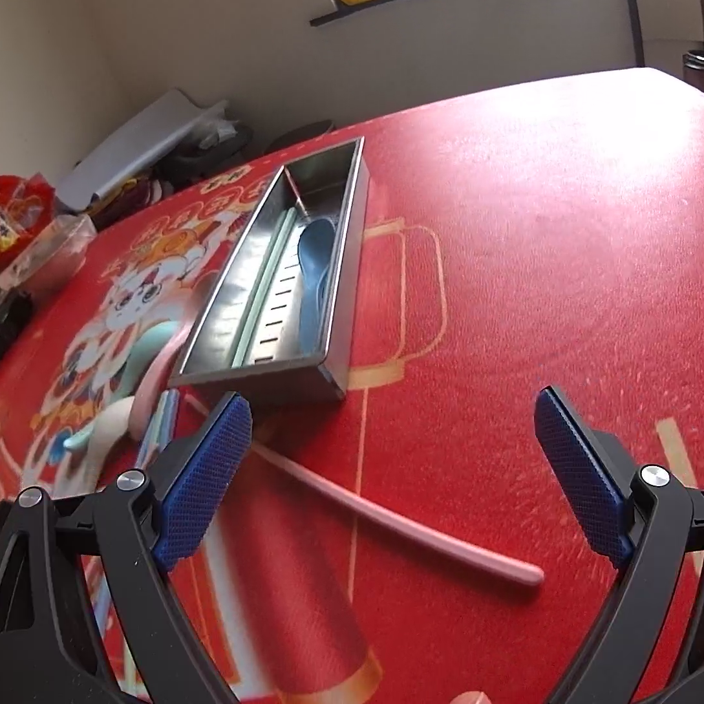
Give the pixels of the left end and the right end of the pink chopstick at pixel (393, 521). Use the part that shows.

(252, 443) and (543, 579)

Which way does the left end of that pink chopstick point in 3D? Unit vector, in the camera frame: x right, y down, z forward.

x=-0.76, y=-0.21, z=0.62

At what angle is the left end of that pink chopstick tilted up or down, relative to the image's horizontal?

Up by 25 degrees.

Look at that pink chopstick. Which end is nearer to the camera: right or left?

Right.

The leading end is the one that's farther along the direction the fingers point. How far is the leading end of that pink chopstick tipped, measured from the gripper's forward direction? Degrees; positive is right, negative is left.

-54

